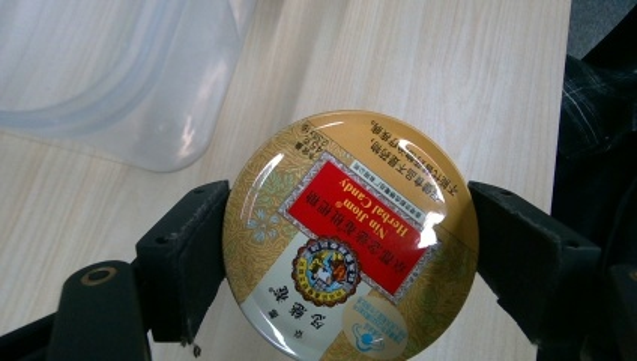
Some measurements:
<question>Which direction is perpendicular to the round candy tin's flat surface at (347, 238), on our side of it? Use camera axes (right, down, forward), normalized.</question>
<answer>x=0.04, y=-0.07, z=-1.00</answer>
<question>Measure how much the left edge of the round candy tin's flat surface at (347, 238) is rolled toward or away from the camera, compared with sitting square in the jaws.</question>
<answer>2 degrees toward the camera</answer>
